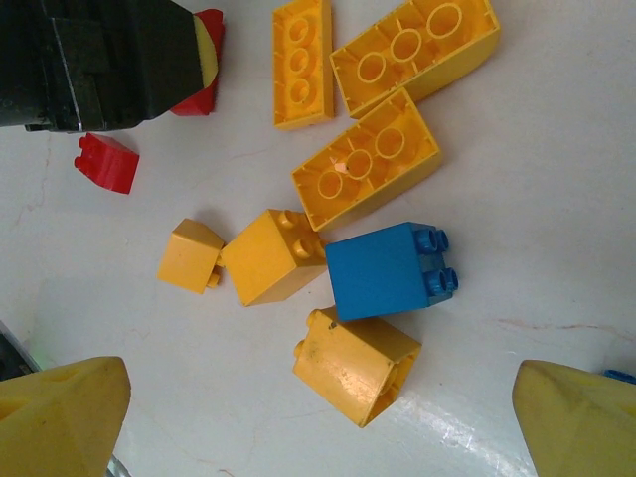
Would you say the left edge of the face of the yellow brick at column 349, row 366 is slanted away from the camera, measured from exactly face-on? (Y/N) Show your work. Normal (right, down, forward): [-0.55, -0.03, -0.84]
Result: Y
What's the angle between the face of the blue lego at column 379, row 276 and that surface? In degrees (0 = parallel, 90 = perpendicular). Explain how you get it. Normal (right, down, forward): [-0.54, -0.02, -0.84]
Other normal: [-0.55, -0.03, -0.84]
Result: 0 degrees.
